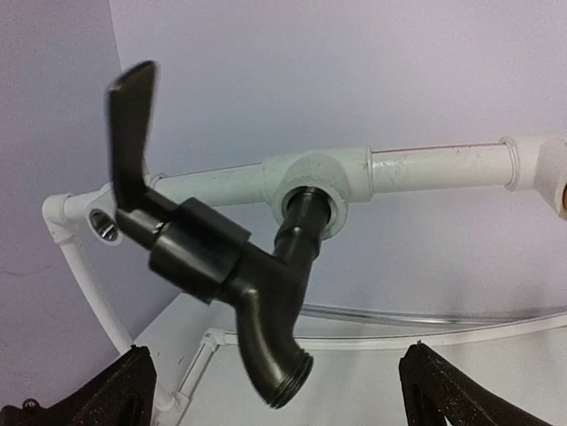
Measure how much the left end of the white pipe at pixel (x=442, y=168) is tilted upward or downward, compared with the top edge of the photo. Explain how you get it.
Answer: Ends: left (x=372, y=175); right (x=512, y=163)
Result: 5° down.
